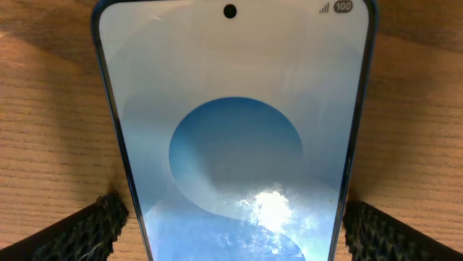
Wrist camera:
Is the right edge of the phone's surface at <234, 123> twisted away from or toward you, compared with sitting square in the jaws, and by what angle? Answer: 1 deg toward me
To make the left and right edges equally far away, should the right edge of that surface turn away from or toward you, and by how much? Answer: turn it 1 deg away from me
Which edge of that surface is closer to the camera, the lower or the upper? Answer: the upper edge
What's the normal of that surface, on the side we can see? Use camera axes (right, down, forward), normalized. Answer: (-0.02, 0.40, -0.92)
